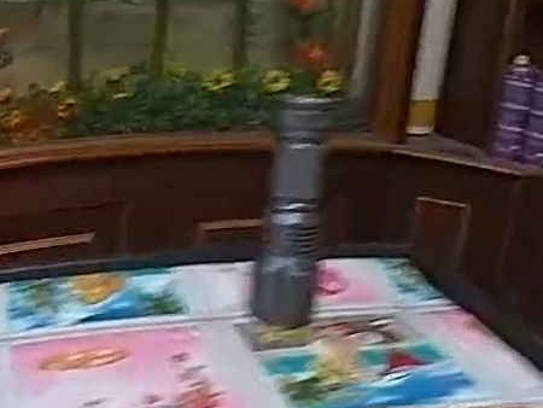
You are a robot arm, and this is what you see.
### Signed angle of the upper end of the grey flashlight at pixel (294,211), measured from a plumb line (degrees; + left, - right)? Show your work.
Ends: upper (308,95); lower (281,329)
Axis, lower to upper (right, down, forward): (0.09, -0.98, -0.15)
Up: (0.08, -0.97, -0.25)
Result: 0

